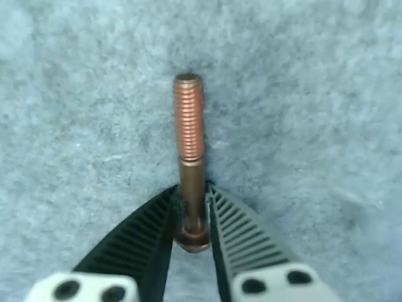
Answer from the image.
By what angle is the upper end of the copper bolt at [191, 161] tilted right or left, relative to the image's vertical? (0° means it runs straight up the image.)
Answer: 3° left.
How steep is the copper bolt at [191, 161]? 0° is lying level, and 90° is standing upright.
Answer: 2°.
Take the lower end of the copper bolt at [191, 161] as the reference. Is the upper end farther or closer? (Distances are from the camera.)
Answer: Closer.
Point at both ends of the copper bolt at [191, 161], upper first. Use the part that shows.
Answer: [187, 73] and [195, 252]
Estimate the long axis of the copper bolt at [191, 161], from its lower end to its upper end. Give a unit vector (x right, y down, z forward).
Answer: x=-0.02, y=-0.84, z=-0.54
